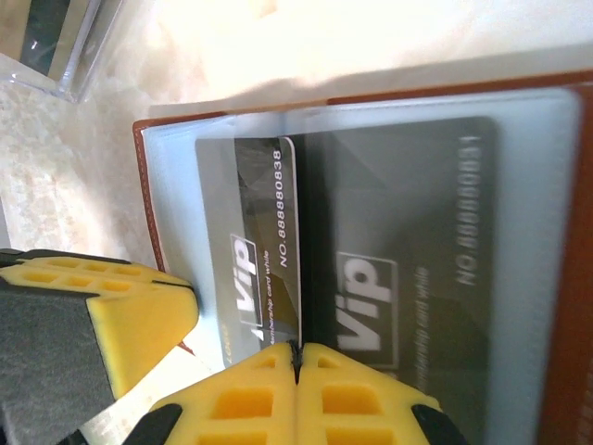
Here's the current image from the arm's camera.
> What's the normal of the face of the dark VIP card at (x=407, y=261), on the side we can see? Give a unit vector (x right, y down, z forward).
(-0.65, 0.20, -0.73)
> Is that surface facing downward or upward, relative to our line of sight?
downward
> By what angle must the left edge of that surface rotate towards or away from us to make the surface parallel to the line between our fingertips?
turn it towards us by 41 deg
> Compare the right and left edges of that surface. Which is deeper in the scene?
the left edge
